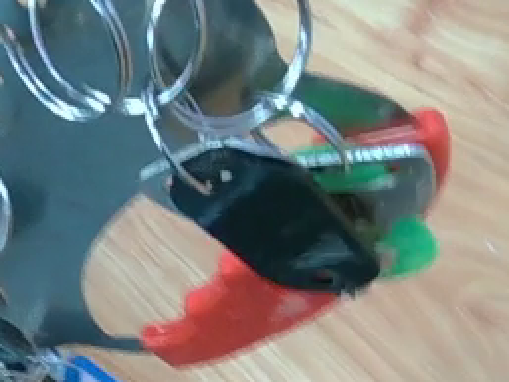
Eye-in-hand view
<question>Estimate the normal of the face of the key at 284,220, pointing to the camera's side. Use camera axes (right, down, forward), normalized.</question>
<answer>x=0.07, y=0.76, z=-0.65</answer>
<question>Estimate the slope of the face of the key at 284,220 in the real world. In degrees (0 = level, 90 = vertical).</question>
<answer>81 degrees</answer>
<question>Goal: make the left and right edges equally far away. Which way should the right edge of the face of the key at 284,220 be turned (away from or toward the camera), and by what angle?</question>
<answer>turn it 8 degrees toward the camera</answer>
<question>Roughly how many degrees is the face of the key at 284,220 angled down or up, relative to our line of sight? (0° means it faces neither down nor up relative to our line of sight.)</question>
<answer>52 degrees down</answer>
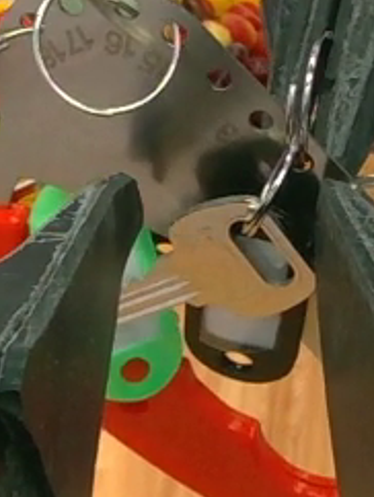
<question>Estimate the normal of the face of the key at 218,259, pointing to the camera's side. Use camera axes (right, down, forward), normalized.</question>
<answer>x=-0.26, y=0.56, z=-0.79</answer>
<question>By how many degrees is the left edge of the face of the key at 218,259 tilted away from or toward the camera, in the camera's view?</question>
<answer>16 degrees away</answer>
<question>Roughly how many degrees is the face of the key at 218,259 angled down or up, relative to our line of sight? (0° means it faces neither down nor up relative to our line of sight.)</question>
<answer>36 degrees down</answer>
